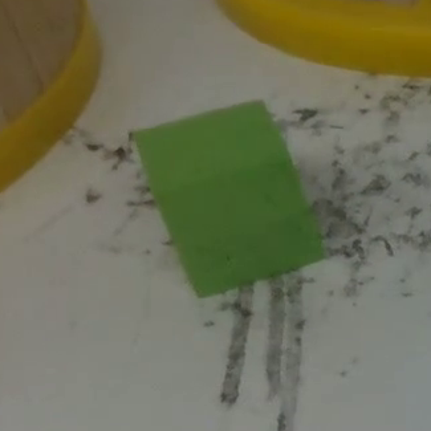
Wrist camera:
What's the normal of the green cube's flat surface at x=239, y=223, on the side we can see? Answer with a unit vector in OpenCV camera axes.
(0.10, 0.47, -0.87)
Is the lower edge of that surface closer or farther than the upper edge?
farther
